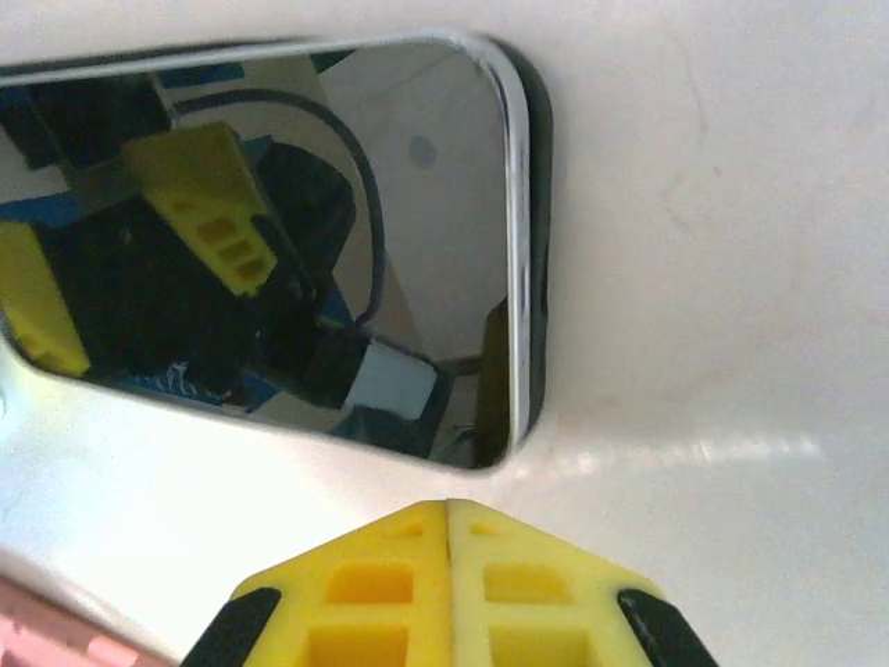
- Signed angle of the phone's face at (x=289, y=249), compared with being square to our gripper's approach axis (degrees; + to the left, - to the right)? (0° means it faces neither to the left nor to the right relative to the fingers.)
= 22
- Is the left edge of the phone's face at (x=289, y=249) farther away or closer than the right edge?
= farther away
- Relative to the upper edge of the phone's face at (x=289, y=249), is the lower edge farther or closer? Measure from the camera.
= farther
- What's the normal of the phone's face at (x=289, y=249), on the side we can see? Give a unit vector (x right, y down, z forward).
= (-0.39, 0.36, -0.85)
